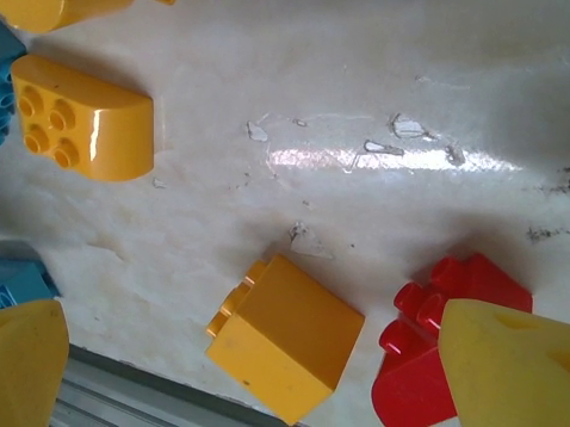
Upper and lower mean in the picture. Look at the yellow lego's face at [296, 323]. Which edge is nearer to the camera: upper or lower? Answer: The lower edge
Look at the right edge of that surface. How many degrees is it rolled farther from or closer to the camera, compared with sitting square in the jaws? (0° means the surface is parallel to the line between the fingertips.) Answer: 20 degrees farther from the camera
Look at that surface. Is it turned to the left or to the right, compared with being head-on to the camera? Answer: To the right
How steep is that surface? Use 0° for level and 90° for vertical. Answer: 88 degrees
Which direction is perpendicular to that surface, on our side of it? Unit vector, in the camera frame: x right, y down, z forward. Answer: (0.39, -0.59, -0.71)
